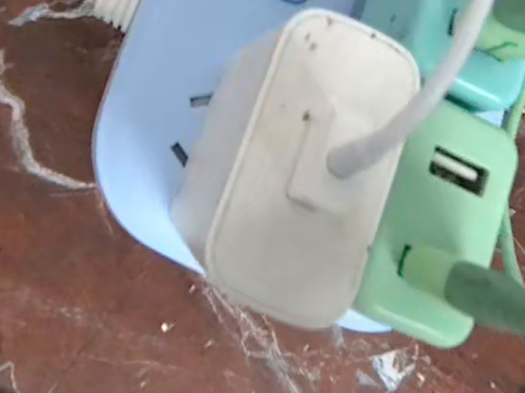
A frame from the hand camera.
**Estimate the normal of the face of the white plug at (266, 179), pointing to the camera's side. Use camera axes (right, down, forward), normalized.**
x=0.20, y=0.09, z=-0.98

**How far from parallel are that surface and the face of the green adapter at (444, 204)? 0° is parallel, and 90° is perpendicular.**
6°.

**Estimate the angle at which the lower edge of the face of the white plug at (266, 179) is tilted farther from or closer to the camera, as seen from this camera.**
Farther by 4°.

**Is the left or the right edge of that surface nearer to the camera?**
Left.

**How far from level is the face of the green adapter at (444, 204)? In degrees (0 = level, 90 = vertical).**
3°.

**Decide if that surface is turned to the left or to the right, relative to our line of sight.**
Right.

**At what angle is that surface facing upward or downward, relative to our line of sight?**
Down by 5°.

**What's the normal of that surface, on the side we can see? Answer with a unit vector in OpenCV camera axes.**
x=0.30, y=0.07, z=-0.95

